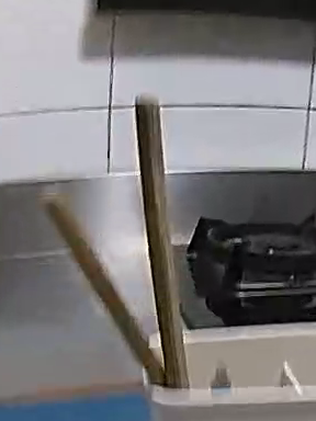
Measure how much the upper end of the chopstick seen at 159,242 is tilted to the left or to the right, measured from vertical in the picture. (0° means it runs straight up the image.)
7° left
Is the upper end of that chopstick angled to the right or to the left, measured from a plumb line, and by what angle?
6° left
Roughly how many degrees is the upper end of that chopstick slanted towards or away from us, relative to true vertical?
1° away
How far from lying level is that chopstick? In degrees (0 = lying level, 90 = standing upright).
84°
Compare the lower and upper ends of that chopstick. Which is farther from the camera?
lower
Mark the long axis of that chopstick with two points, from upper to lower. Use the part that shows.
145,97 and 179,388
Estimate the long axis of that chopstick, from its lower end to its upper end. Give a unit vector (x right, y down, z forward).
[-0.12, -0.97, -0.22]
